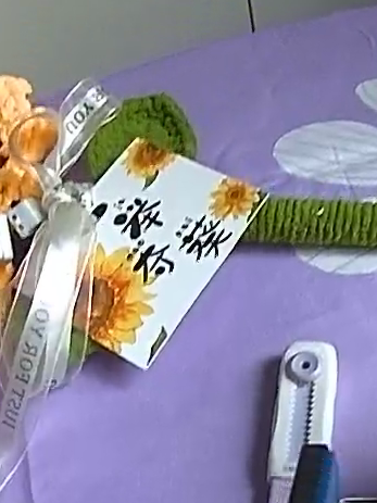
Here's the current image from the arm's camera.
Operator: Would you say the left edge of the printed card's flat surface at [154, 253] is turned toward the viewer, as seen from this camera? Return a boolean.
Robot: False
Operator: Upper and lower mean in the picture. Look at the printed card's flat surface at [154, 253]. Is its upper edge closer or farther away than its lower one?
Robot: Farther away.
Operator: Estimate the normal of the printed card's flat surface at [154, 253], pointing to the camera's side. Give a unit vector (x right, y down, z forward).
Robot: [-0.17, -0.53, -0.83]
